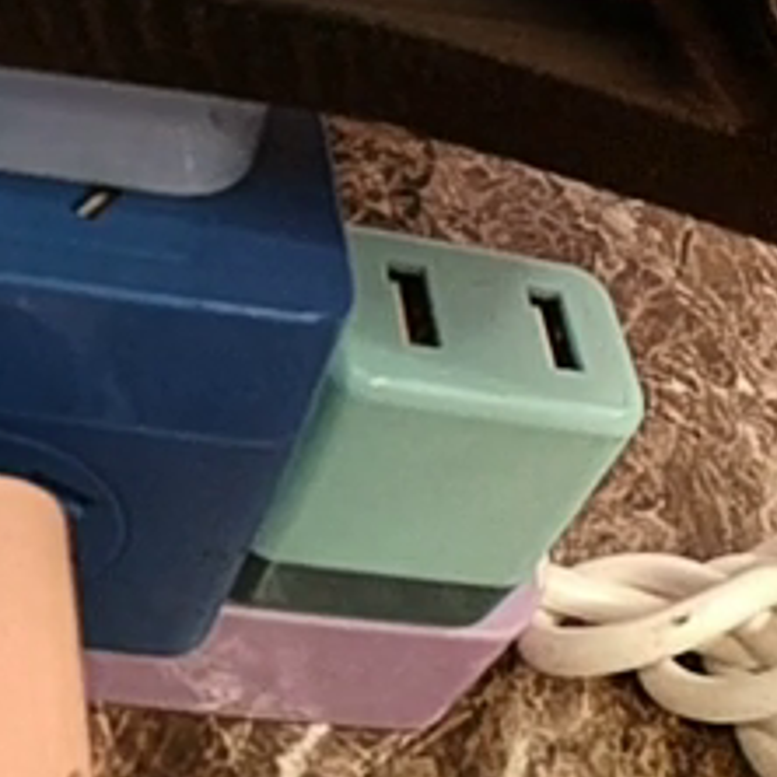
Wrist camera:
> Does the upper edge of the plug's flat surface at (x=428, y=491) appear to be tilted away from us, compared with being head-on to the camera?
No.
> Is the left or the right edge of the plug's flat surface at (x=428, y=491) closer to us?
Left.
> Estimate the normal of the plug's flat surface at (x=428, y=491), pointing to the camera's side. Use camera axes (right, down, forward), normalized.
(0.11, 0.74, -0.67)
